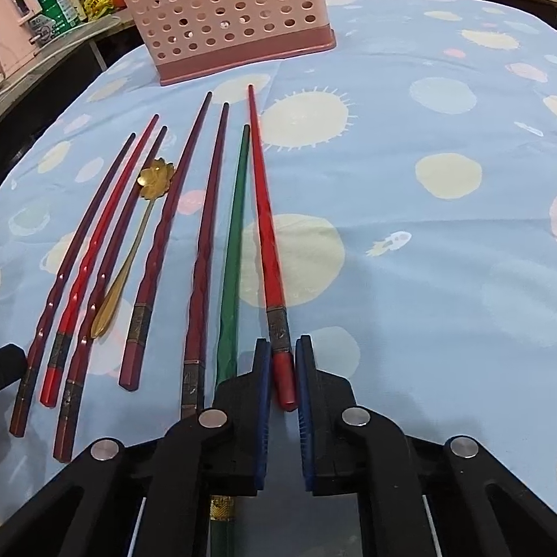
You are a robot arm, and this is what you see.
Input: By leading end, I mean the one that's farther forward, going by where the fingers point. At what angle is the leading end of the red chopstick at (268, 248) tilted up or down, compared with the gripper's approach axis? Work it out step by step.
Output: Ends: upper (250, 85); lower (289, 410)
Axis, lower to upper (right, down, forward): [-0.11, -0.82, 0.56]
Fingers: [0.02, -0.30, 0.96]
Result: 39 deg up.
